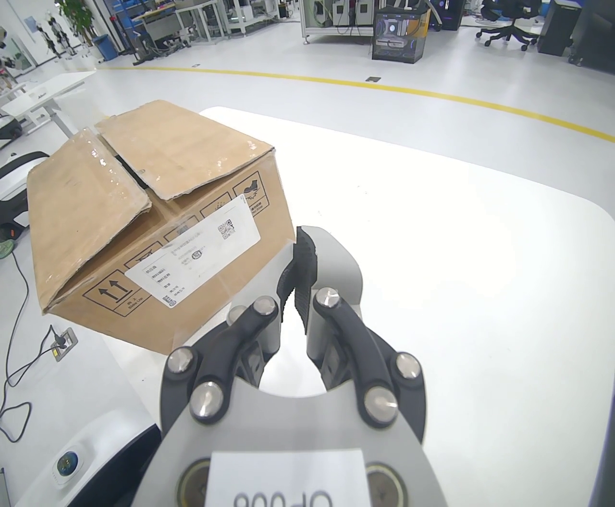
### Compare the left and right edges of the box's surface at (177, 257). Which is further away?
Right

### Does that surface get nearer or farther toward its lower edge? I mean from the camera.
Farther

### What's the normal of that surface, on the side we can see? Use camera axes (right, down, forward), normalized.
x=0.69, y=0.54, z=-0.48

